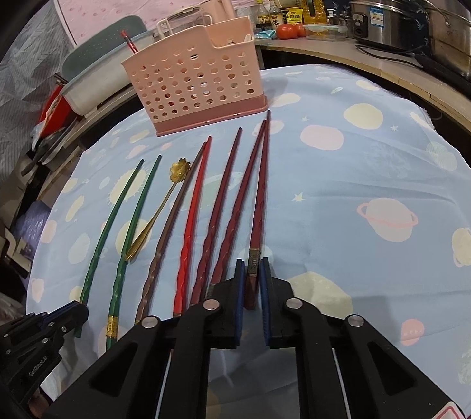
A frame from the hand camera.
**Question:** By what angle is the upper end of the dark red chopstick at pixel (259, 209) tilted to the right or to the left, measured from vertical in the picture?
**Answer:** 6° right.

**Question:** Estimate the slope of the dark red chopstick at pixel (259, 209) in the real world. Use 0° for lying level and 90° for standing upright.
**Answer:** 1°.

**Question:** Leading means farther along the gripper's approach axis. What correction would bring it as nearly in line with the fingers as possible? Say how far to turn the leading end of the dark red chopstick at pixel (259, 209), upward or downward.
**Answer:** Turn it 41° down.

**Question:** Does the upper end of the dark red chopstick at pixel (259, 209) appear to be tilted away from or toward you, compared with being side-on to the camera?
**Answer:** Away.

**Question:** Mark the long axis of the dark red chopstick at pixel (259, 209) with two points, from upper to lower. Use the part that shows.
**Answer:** (269, 110) and (248, 309)

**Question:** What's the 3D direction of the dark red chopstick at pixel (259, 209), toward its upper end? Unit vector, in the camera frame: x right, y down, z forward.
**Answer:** x=0.15, y=-0.80, z=0.58

